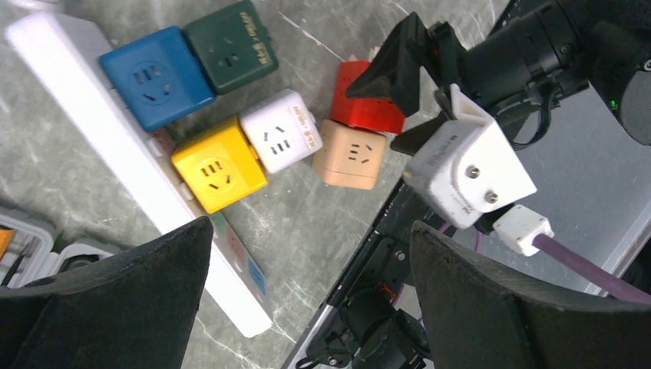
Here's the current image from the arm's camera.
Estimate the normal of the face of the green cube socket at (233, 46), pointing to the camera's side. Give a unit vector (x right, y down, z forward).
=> x=0.25, y=0.33, z=-0.91
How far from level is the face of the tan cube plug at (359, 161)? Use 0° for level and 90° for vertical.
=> 2 degrees.
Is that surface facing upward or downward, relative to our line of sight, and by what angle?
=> Down by 17 degrees.
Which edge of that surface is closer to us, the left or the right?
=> Left.
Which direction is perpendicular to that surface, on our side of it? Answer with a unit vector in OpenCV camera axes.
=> x=0.29, y=0.33, z=-0.90
